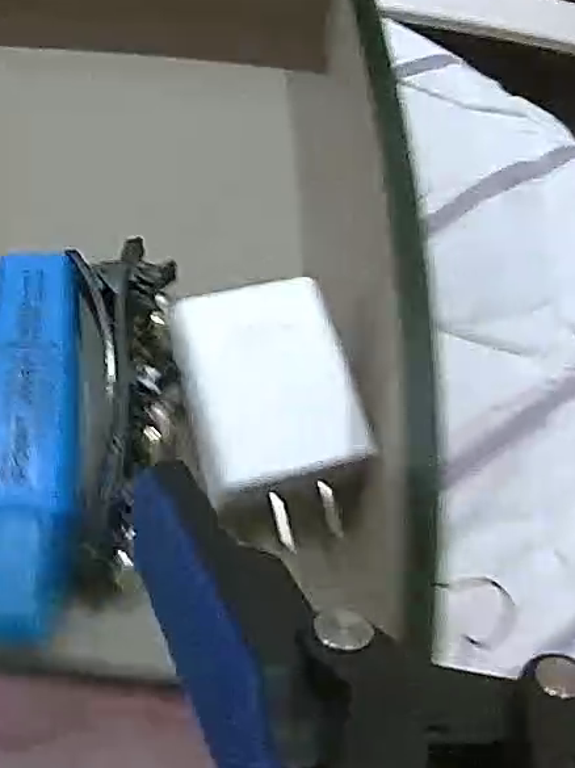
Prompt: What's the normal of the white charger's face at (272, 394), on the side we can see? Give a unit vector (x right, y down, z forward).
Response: x=0.23, y=-0.43, z=-0.87

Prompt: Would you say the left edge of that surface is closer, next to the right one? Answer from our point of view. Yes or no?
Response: yes

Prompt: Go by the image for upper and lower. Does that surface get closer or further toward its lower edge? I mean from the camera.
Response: closer

